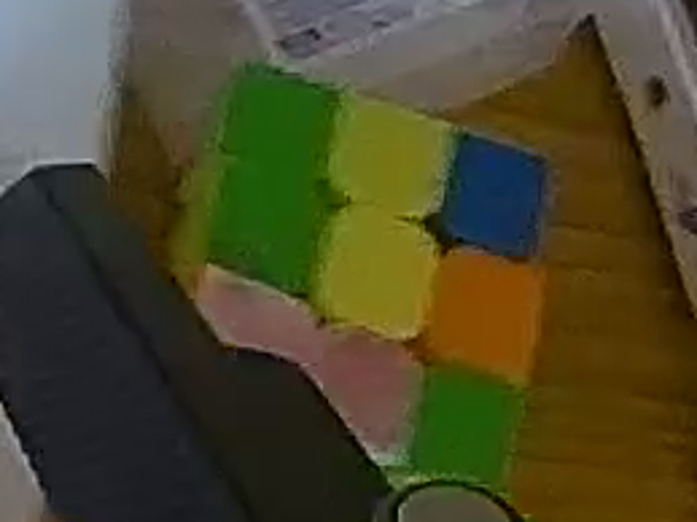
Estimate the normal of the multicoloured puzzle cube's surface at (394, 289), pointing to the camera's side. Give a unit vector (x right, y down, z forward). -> x=0.40, y=-0.38, z=-0.83
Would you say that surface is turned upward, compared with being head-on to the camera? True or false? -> True.
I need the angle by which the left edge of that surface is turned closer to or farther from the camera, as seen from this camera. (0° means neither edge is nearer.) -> Closer by 27°.
